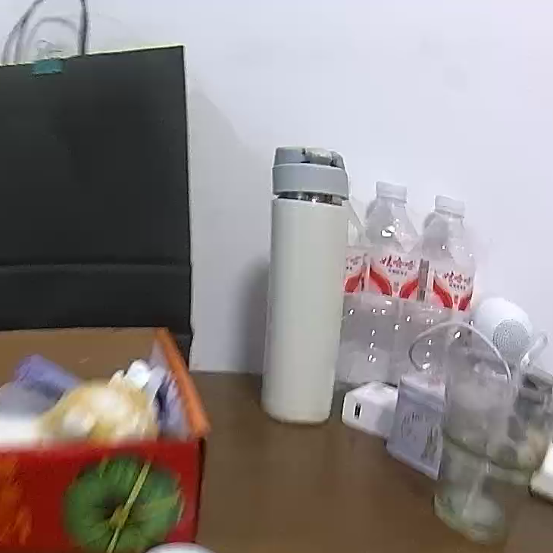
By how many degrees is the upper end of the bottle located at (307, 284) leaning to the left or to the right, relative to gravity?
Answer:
0°.
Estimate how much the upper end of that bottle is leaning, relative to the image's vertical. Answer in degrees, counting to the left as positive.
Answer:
-4
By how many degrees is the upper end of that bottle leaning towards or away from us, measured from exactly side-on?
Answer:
7° towards.
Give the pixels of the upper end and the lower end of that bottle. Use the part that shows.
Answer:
(311, 147) and (293, 422)
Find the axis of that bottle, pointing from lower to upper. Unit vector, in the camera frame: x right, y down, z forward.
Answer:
[0.08, -0.99, -0.10]
